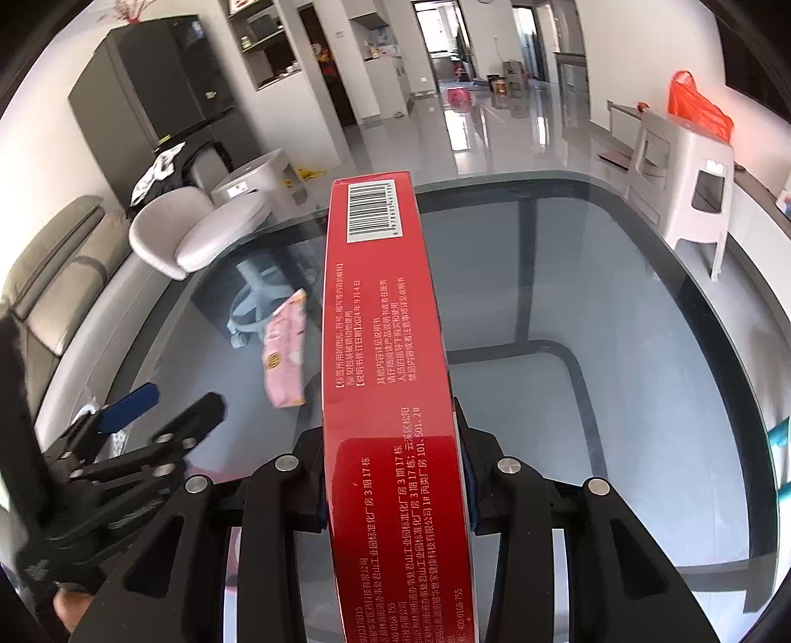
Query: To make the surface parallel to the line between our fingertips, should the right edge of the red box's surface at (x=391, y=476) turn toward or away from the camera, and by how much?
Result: turn it 2° away from the camera
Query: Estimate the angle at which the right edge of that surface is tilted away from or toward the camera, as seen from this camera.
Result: 3° toward
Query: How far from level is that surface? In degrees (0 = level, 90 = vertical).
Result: 16°
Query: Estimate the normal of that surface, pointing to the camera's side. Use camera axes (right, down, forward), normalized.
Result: x=-0.03, y=-0.54, z=-0.84
